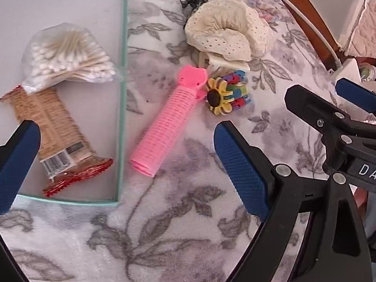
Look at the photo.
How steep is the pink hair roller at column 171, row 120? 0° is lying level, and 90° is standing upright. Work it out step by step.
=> Ends: upper column 199, row 66; lower column 139, row 172
Axis, lower to upper (right, down, forward): (0.39, -0.80, 0.46)
Up: (0.36, -0.33, -0.87)
Result: 0°
